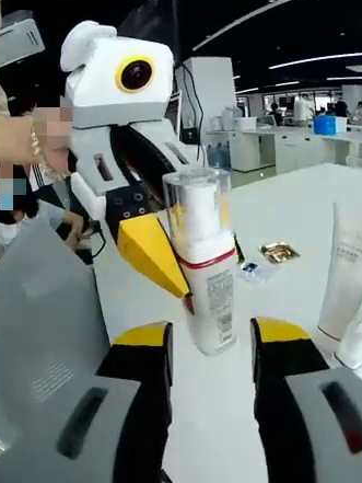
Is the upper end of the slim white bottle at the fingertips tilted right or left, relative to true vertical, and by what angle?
3 degrees right

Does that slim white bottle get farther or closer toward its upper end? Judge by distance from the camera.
closer

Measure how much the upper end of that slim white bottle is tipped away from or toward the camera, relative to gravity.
7 degrees away

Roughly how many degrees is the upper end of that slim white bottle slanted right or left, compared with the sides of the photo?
6 degrees left

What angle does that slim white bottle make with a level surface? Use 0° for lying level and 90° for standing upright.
83 degrees

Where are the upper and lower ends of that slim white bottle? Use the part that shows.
(197, 167) and (216, 353)

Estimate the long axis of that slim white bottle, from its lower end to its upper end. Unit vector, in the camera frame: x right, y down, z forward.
(-0.13, -0.92, -0.38)

